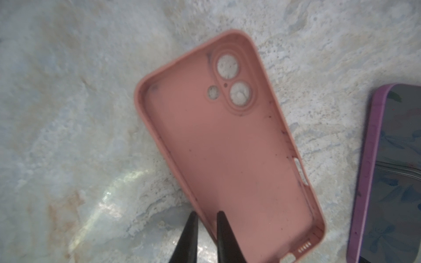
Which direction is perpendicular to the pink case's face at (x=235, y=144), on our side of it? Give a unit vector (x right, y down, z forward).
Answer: (0.19, 0.08, -0.98)
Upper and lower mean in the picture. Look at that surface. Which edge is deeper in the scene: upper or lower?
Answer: lower
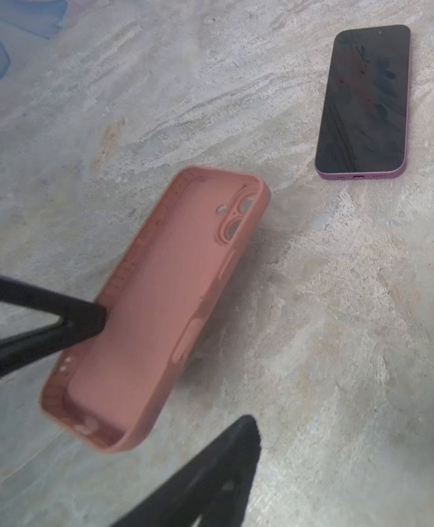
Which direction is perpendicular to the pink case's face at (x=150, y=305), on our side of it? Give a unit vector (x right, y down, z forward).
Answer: (-0.61, -0.38, -0.70)
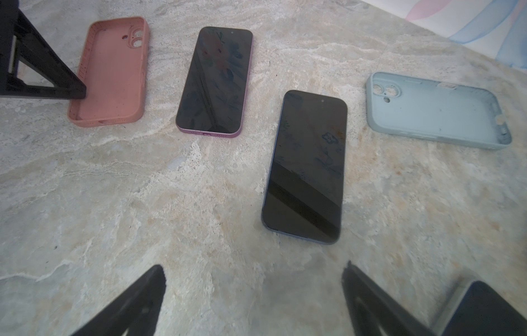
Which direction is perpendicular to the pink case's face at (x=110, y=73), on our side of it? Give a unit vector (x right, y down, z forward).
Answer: (0.06, -0.36, -0.93)
